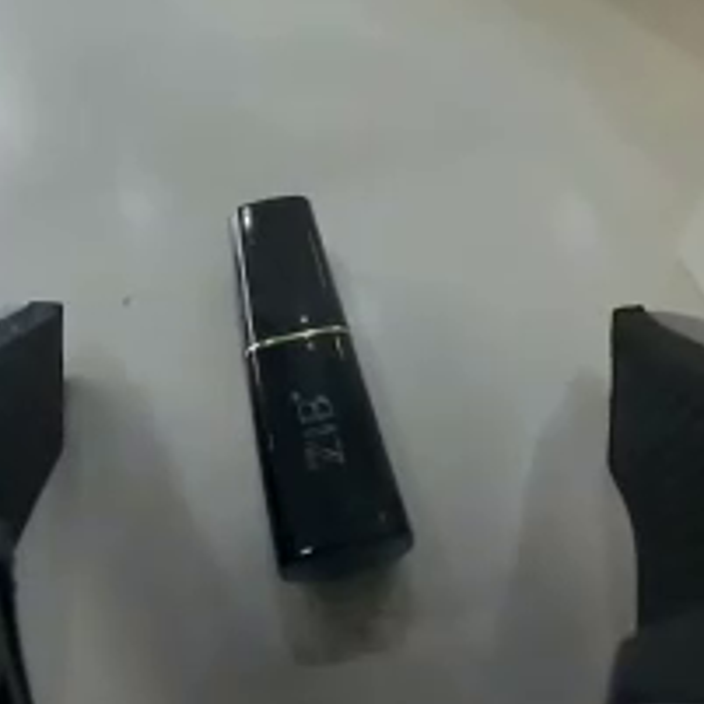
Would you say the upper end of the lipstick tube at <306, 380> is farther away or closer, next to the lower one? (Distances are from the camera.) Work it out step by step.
Ends: upper <270, 197>; lower <352, 578>
Axis, lower to upper (right, down, forward): x=-0.24, y=-0.86, z=0.46
Result: Farther away.
